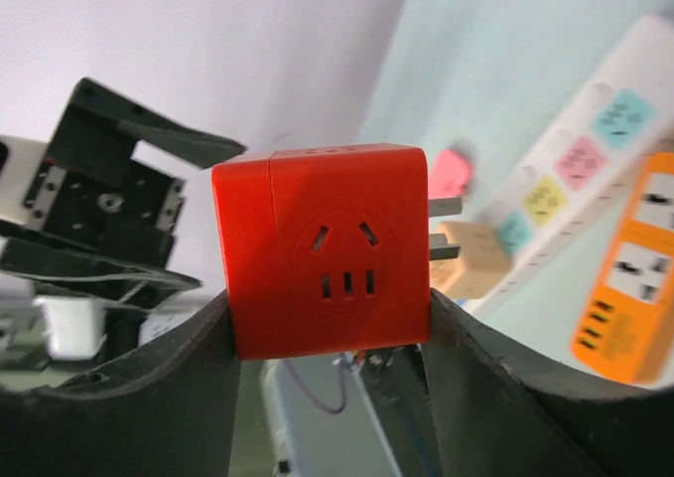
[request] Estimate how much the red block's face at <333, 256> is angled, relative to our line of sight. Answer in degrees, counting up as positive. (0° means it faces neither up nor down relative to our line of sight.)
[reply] -15
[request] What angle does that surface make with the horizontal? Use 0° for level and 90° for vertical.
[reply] 73°
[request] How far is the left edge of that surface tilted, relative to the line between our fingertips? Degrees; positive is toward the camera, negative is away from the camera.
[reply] 5
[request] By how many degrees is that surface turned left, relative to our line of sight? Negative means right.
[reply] -5
